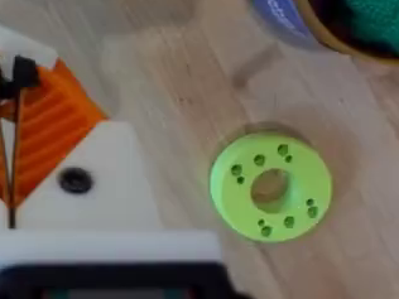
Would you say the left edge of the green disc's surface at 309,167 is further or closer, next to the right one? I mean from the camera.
Closer
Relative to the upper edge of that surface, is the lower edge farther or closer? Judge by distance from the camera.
Farther
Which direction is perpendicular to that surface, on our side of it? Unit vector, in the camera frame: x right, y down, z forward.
(0.32, 0.23, -0.92)
